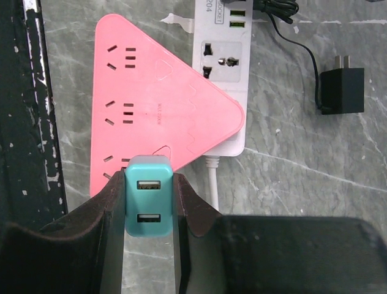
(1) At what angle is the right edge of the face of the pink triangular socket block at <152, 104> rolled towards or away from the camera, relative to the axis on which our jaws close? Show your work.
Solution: Normal (right, down, forward): [0.09, 0.08, -0.99]
Line between the fingertips: [0.99, 0.00, 0.11]
Result: towards by 1°
